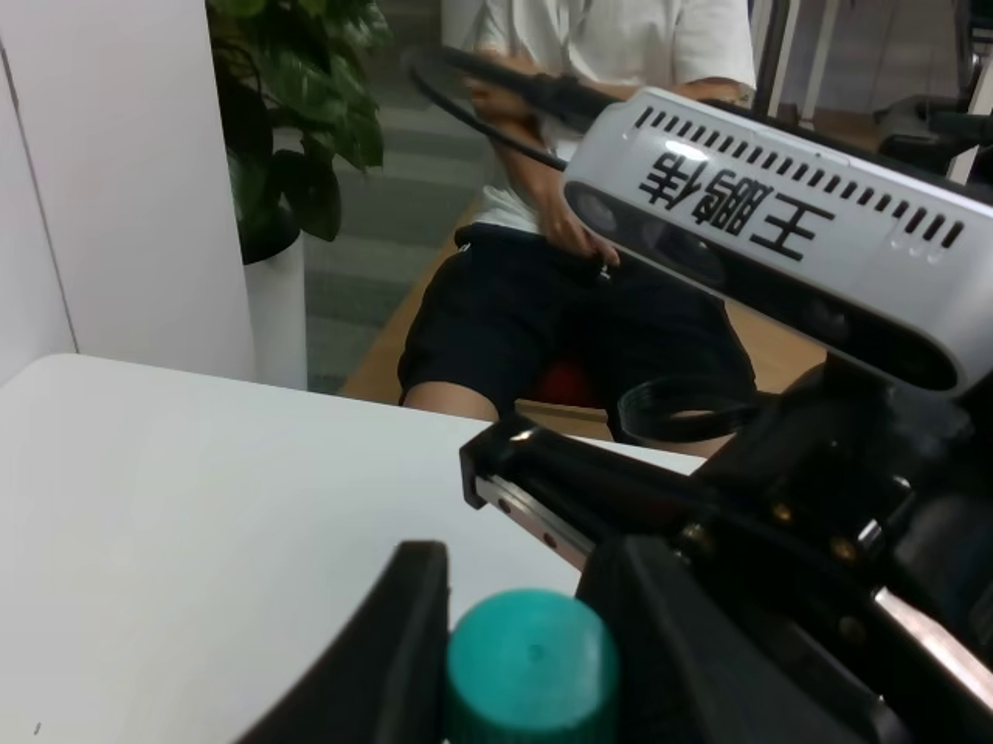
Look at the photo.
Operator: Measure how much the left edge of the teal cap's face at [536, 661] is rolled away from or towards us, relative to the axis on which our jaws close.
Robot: towards by 4 degrees
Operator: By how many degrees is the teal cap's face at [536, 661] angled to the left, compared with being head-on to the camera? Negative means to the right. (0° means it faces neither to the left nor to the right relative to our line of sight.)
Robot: -6
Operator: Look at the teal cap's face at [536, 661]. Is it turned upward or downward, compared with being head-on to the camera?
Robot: up
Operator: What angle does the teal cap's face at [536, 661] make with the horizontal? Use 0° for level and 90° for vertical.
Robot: 2 degrees
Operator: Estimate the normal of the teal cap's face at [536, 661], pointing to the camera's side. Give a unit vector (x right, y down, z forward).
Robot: (0.05, -0.82, -0.56)
